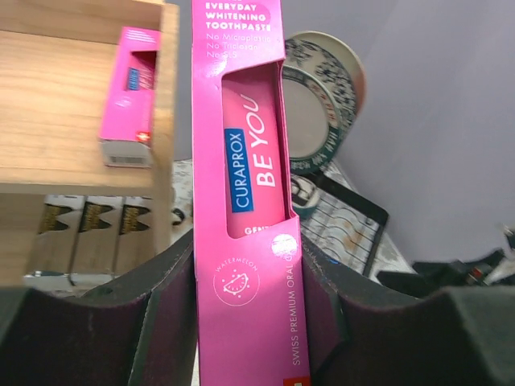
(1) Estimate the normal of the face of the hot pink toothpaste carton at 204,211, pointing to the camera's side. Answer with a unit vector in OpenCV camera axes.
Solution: x=0.17, y=-0.21, z=-0.96
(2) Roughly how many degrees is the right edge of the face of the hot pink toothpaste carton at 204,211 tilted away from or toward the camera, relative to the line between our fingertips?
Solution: away from the camera by 9°
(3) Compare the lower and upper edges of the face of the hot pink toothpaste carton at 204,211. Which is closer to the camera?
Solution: the lower edge
